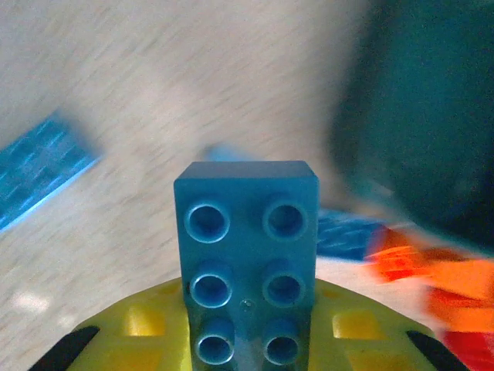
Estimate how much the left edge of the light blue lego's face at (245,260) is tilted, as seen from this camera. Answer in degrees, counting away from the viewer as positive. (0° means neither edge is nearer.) -1
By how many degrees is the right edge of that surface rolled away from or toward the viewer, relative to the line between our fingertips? away by 2 degrees
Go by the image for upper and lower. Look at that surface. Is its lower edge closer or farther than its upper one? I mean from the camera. farther
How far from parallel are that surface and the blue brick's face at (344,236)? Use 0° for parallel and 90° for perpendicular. 16 degrees
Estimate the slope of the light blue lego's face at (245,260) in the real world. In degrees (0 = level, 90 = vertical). 16 degrees
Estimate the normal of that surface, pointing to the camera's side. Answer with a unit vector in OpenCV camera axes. (0.02, 0.25, -0.97)
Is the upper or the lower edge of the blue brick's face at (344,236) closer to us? upper
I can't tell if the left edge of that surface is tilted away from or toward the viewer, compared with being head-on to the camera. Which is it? toward
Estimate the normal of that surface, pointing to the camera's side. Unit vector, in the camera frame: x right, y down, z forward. (0.25, 0.09, -0.96)
